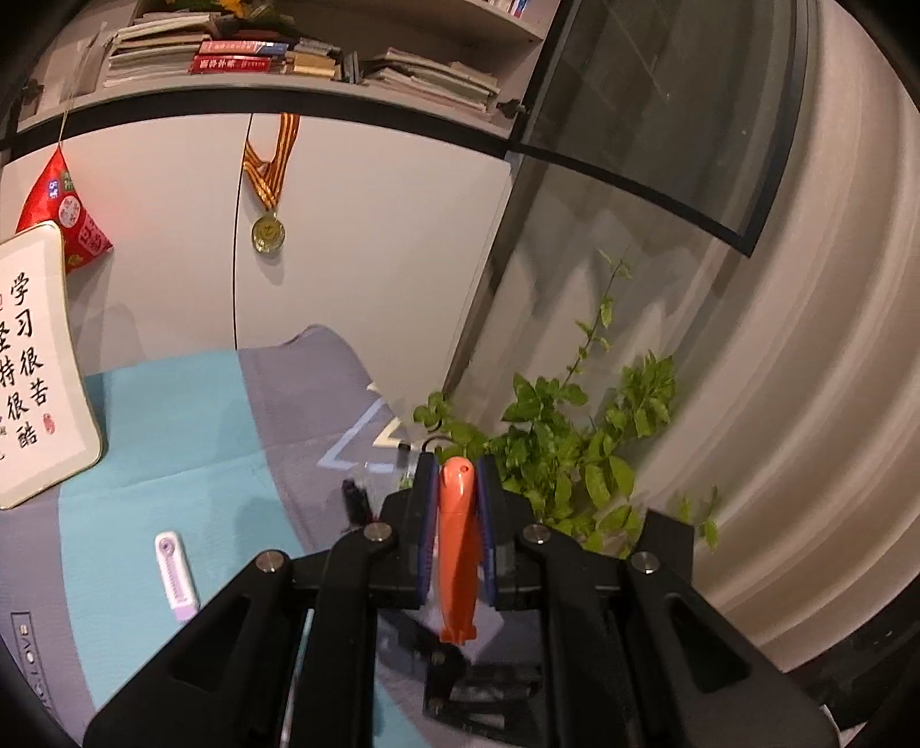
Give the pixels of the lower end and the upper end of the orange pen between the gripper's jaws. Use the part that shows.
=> (459, 644) and (458, 457)
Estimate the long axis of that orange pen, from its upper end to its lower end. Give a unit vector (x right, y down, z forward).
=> [0.01, 0.93, -0.37]
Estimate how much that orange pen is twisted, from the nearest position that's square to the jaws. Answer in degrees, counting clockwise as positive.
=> -1
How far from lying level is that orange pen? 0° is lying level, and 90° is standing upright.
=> 31 deg
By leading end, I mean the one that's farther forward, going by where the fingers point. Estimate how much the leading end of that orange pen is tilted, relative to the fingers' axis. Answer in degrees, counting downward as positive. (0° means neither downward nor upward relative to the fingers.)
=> -53
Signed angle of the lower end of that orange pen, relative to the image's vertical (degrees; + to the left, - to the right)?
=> 0
